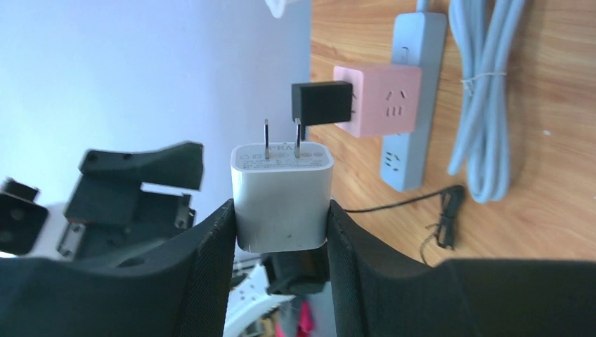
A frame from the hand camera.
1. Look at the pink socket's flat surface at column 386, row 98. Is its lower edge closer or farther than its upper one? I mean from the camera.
Farther
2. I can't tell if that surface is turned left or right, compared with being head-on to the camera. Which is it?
Right
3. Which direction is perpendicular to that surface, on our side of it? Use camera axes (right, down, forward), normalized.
[0.29, 0.37, -0.88]
